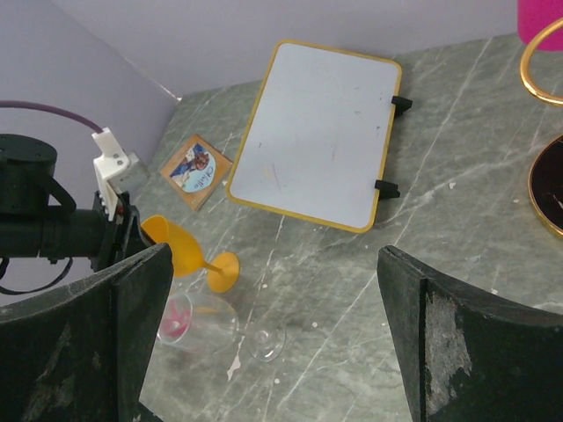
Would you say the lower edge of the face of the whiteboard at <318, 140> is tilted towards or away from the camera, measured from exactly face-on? Towards the camera
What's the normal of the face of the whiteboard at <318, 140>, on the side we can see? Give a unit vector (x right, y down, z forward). (-0.02, -0.32, -0.95)
